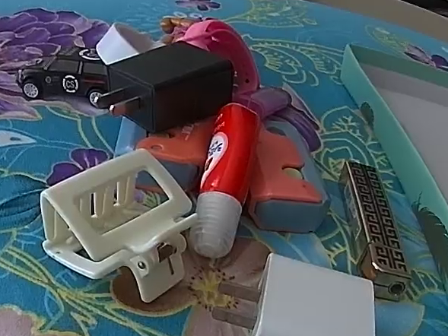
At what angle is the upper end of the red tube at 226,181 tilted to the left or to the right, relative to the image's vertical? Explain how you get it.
Ends: upper 241,104; lower 208,257
Result: Right by 12 degrees.
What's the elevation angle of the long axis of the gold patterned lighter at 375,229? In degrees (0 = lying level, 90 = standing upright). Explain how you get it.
Ends: upper 352,159; lower 392,301
Axis, lower to upper (right, down, forward): [0.01, -0.58, 0.82]
Up: [0.17, -0.79, -0.59]
Result: 2 degrees.
